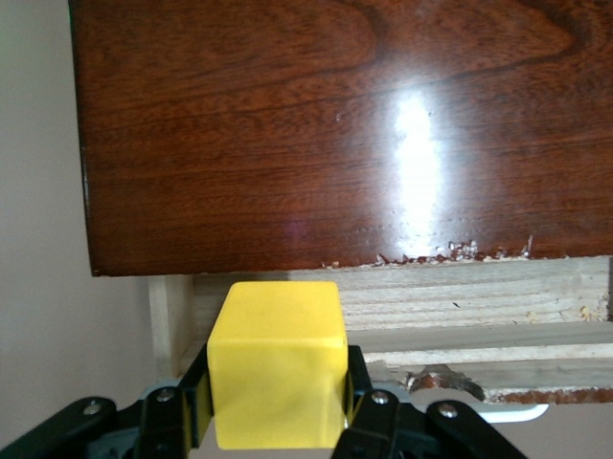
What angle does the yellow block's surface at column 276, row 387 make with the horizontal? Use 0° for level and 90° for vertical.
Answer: 11°
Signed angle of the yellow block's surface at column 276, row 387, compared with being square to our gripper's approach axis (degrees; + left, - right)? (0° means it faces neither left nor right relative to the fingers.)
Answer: -1
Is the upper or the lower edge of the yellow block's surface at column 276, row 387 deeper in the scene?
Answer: Lower
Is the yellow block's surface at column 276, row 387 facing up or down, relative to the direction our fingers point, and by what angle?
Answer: Down by 7°
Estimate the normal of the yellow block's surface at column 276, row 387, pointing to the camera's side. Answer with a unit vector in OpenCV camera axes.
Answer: (0.01, 0.24, -0.97)
